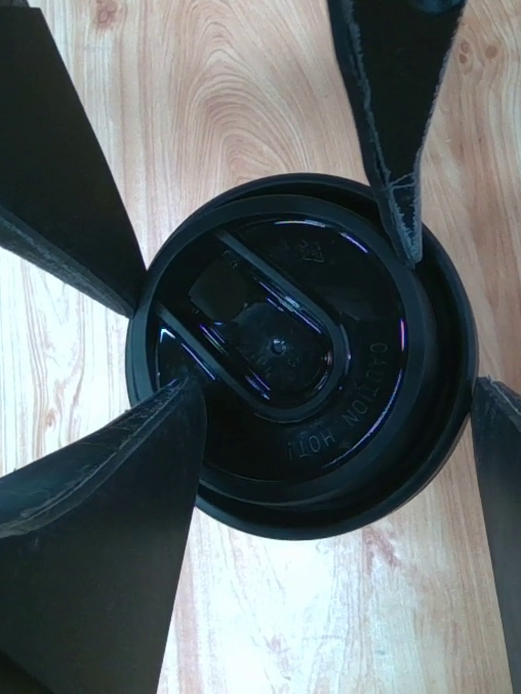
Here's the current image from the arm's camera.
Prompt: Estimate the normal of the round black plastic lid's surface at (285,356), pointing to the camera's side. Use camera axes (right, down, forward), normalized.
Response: [-0.30, -0.07, -0.95]

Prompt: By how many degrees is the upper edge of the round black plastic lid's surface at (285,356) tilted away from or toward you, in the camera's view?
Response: 3 degrees away.

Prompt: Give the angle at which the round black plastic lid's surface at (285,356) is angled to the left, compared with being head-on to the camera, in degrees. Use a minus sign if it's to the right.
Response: 15

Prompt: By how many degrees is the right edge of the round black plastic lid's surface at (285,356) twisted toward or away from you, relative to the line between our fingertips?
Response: 10 degrees toward.

